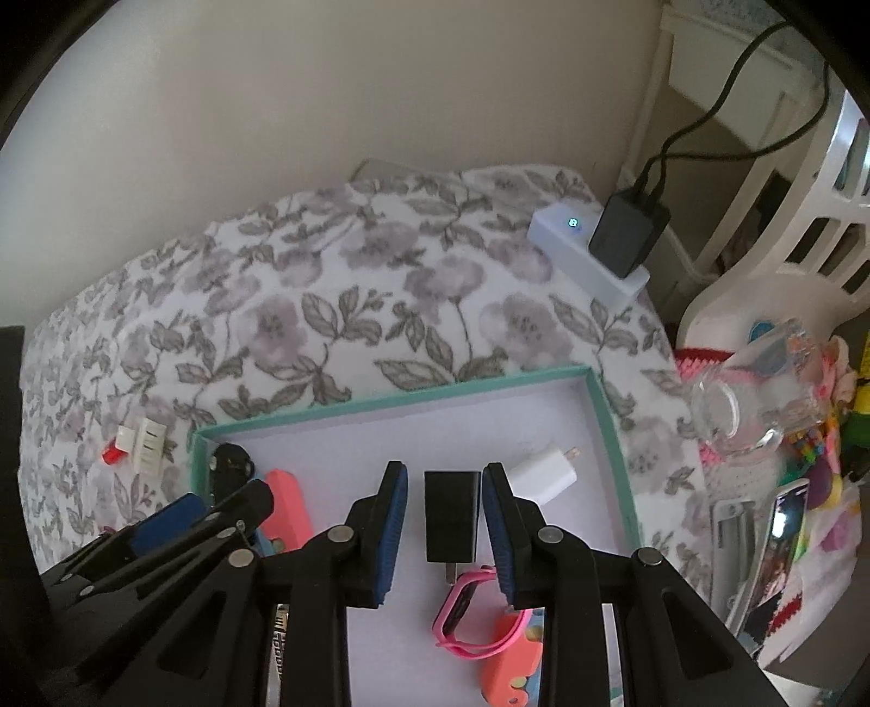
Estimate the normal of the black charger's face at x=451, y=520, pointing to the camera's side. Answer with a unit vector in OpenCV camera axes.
x=-0.07, y=-0.36, z=-0.93
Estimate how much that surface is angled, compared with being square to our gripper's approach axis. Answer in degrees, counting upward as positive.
31
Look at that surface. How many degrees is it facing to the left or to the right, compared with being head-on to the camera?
left by 1 deg
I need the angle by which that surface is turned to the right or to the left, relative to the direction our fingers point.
left by 4 deg
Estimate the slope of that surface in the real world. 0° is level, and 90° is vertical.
7 deg
